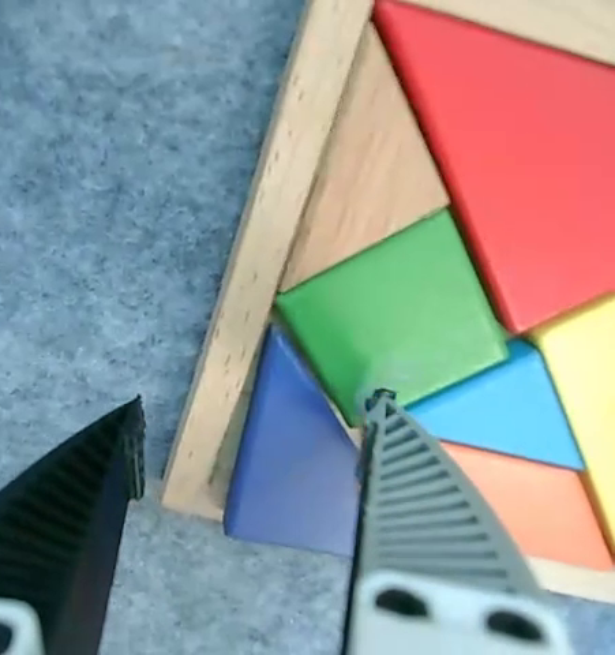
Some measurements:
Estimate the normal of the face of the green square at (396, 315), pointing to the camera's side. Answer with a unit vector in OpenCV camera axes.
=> (0.18, 0.37, -0.91)
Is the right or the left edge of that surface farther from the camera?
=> the right edge
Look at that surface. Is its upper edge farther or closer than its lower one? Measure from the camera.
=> closer
